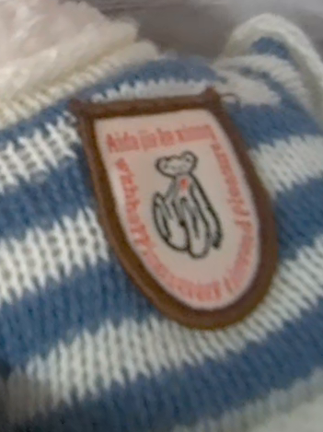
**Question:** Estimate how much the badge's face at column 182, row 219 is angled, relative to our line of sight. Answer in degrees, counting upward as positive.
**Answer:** 13

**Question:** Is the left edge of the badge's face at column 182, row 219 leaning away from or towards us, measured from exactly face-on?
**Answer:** towards

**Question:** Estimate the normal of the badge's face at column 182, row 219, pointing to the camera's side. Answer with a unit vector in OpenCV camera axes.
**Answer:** x=0.31, y=-0.21, z=-0.93

